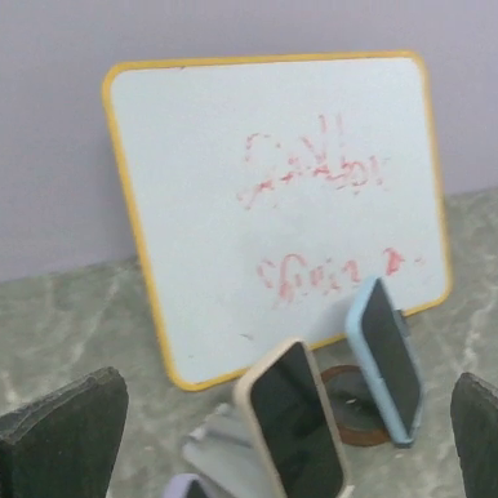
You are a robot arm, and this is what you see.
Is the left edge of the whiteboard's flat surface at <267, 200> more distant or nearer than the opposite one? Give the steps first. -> Normal (right, down, forward): (0.45, 0.01, -0.89)
Result: Nearer.
